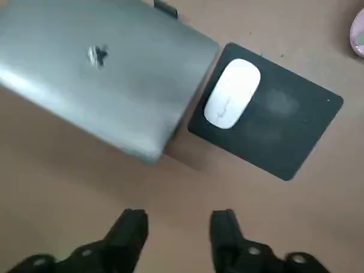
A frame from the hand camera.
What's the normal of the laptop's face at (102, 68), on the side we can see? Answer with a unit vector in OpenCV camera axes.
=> (-0.03, -0.06, -1.00)
